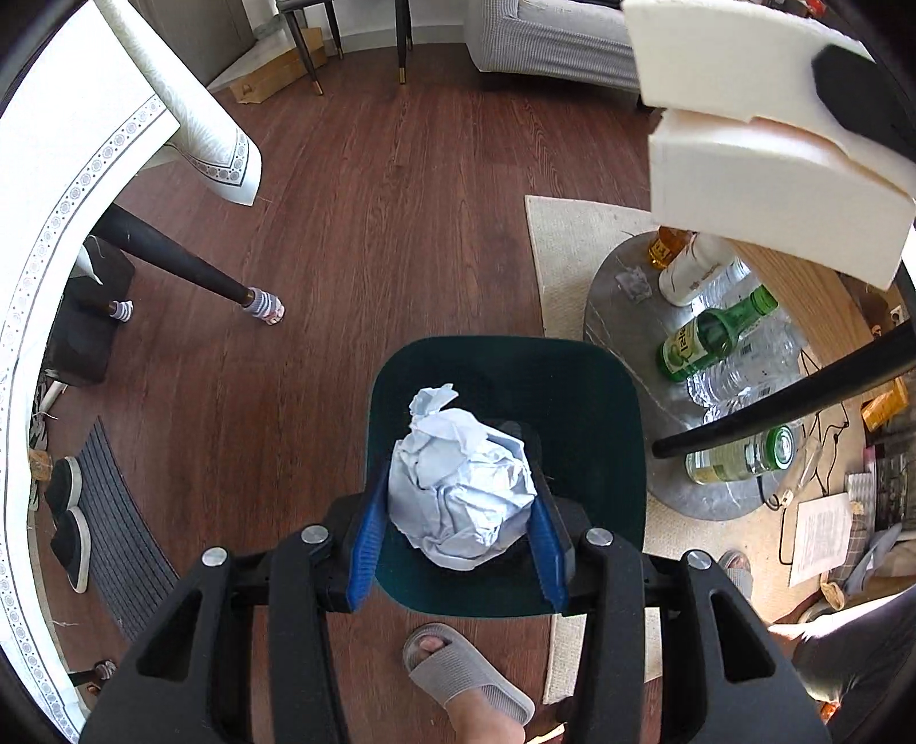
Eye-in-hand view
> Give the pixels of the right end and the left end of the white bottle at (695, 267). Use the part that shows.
(725, 237) and (664, 297)
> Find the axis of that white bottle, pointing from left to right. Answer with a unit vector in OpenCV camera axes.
(0.01, -0.29, -0.96)
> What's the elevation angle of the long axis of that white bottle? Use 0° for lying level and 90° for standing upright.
89°
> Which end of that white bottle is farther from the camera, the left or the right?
left
